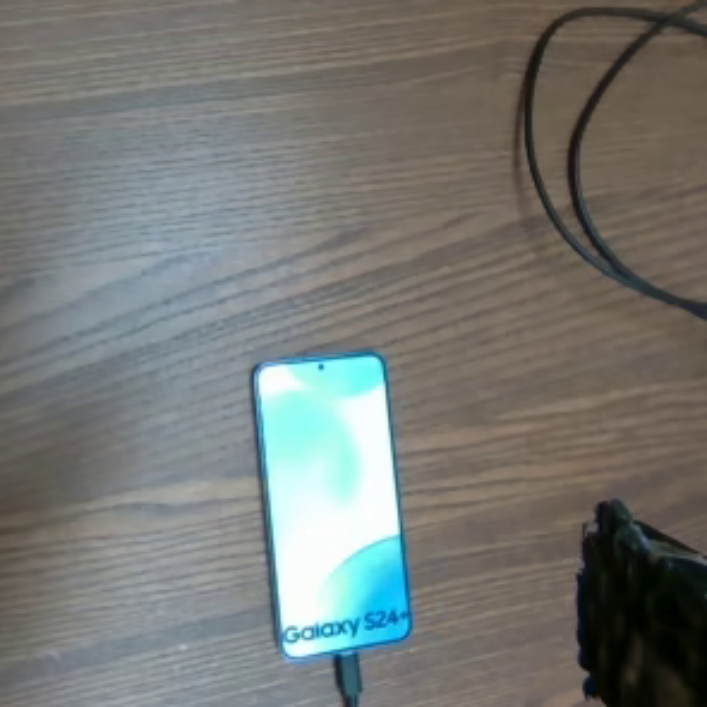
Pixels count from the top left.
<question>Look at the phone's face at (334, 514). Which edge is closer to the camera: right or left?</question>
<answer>The left edge.</answer>
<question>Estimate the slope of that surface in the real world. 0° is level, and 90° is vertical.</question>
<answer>1 degree.</answer>
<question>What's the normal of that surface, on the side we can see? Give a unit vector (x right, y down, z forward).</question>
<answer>x=0.34, y=0.02, z=-0.94</answer>
